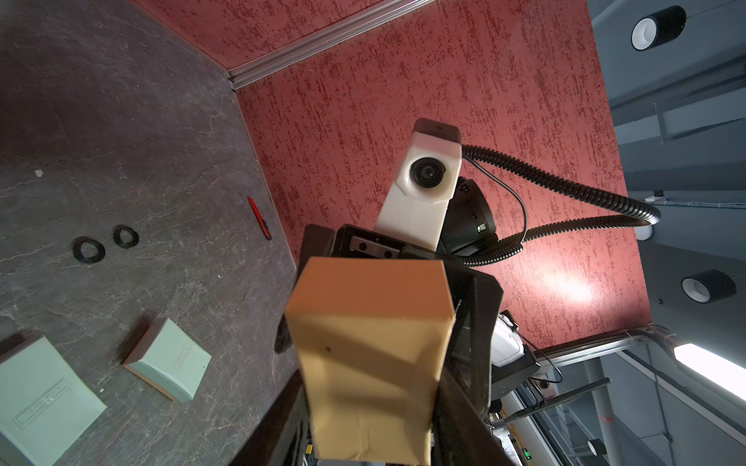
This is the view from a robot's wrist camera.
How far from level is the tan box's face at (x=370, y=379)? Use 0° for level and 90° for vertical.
87 degrees
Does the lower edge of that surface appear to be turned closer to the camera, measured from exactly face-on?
no
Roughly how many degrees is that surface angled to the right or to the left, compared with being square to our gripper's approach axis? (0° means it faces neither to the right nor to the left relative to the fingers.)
left by 3 degrees
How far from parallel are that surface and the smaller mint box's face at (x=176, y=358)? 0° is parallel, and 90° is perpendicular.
88 degrees
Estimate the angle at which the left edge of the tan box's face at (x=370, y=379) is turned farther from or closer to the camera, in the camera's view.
farther by 4 degrees
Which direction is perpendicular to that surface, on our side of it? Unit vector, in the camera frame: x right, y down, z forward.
x=-0.04, y=0.40, z=-0.92
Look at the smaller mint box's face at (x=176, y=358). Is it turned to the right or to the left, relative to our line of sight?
right
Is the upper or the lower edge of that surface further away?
upper
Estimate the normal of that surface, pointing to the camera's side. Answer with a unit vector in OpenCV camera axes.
x=0.95, y=-0.30, z=-0.14
